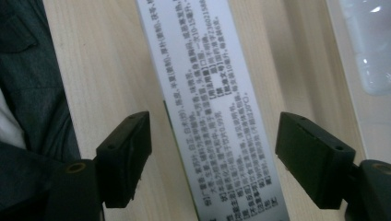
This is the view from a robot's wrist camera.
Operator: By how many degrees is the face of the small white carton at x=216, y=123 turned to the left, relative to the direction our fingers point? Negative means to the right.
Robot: -5
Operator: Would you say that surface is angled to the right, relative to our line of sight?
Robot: yes
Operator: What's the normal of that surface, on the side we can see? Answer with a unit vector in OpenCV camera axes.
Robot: x=0.09, y=0.01, z=-1.00
